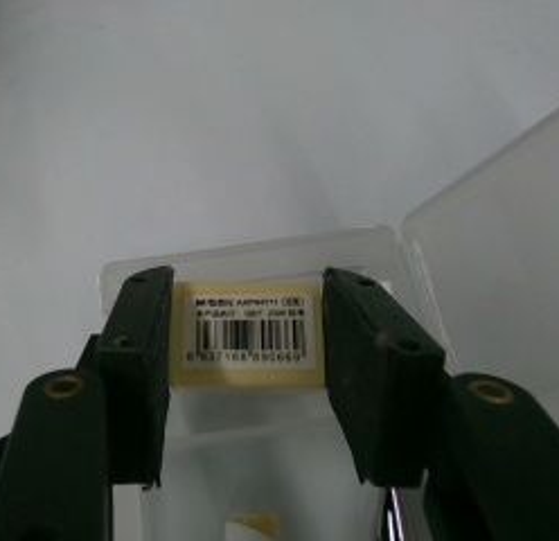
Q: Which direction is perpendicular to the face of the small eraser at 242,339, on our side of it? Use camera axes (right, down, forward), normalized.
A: (0.08, -0.32, -0.95)
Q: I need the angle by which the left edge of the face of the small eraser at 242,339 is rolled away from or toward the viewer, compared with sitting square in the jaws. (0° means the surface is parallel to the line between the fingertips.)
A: 5° away.
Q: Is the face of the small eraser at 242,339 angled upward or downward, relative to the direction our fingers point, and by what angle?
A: 37° up.
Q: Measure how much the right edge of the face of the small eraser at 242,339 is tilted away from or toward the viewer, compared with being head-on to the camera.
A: 0°.
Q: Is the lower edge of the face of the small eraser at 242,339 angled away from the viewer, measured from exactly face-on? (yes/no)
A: No.
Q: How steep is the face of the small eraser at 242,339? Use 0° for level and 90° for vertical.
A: 4°.
